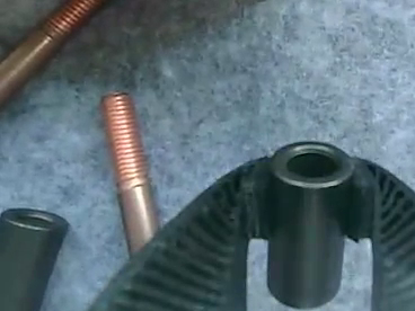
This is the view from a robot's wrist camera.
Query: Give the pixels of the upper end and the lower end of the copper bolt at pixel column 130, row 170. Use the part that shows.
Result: column 115, row 93 and column 145, row 249
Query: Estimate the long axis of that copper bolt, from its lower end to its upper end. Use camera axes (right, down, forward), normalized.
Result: [-0.24, -0.96, 0.16]
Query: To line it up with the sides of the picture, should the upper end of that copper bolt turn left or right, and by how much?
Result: Turn it right by 11°
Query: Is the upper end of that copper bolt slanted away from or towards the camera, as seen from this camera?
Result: Away
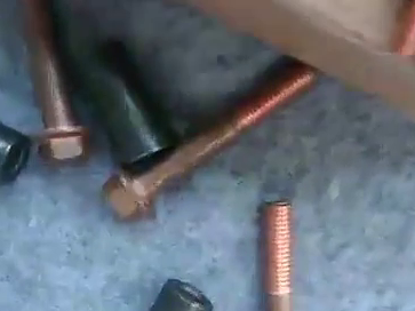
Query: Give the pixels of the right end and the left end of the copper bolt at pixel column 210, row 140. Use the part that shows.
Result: column 314, row 66 and column 113, row 208
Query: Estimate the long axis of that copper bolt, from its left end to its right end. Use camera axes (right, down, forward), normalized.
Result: [0.82, -0.56, 0.10]
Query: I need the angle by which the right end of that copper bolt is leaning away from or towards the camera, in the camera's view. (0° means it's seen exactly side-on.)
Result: Away by 7°
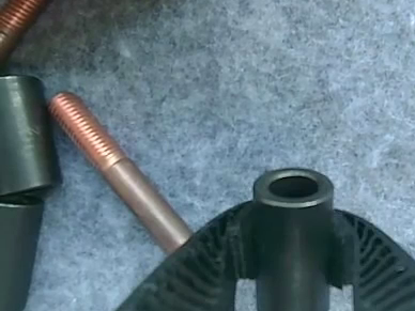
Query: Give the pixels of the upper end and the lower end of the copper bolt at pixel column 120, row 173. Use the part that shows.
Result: column 56, row 95 and column 180, row 246
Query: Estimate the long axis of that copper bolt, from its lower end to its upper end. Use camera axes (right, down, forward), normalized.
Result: [-0.62, -0.76, 0.22]
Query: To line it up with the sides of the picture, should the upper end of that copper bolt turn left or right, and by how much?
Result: Turn it right by 39°
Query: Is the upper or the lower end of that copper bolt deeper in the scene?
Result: Upper
